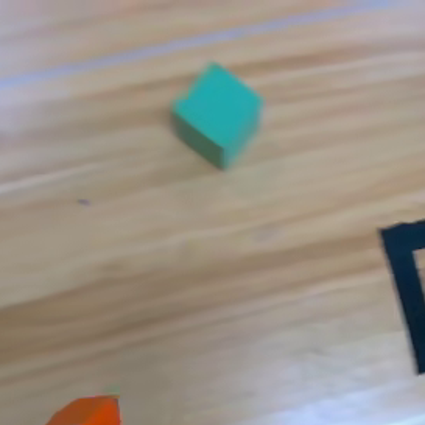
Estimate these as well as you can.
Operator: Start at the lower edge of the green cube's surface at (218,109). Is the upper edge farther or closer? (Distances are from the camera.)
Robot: farther
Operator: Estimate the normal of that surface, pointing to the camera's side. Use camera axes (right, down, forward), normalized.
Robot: (0.01, -0.25, -0.97)
